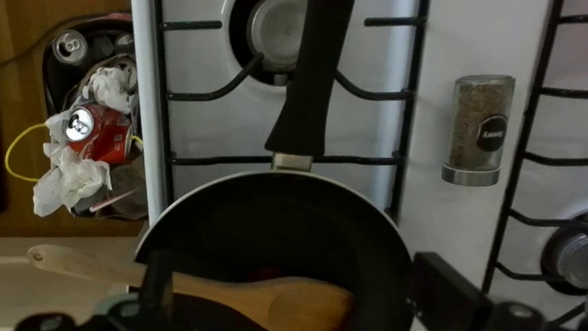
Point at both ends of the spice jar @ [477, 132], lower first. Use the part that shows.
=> [468, 185] and [487, 75]
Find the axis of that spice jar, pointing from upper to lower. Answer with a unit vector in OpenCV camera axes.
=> [-0.01, 0.97, 0.24]
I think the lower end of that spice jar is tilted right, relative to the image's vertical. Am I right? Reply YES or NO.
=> NO
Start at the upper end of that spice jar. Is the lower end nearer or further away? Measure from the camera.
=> Further away
